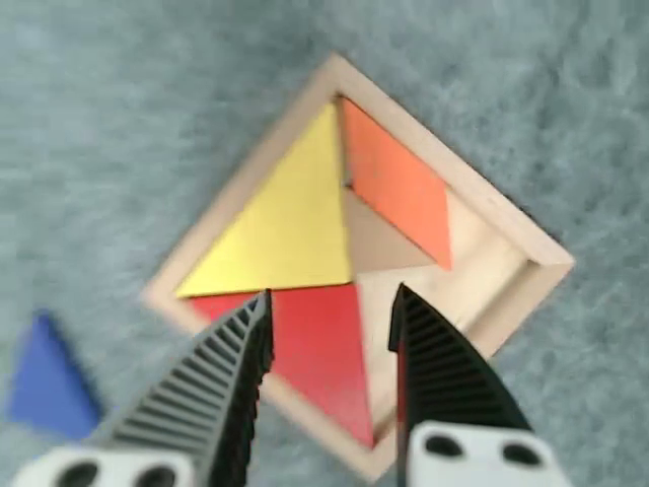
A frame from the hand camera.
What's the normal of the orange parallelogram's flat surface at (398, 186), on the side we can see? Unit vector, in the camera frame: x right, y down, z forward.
[-0.02, 0.11, -0.99]
